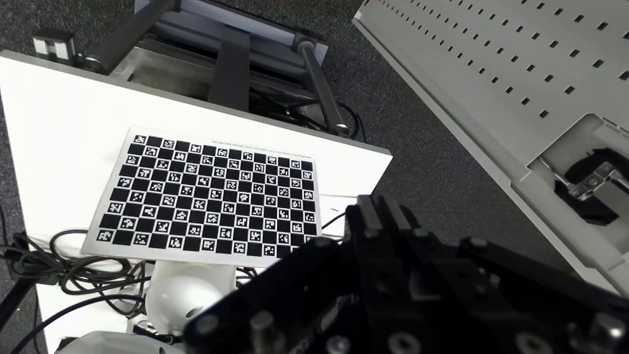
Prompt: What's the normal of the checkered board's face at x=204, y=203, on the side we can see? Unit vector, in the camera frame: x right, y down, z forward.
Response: [0.30, -0.60, -0.74]

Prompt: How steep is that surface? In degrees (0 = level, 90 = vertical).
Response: 75°.

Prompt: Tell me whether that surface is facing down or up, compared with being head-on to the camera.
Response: Up.

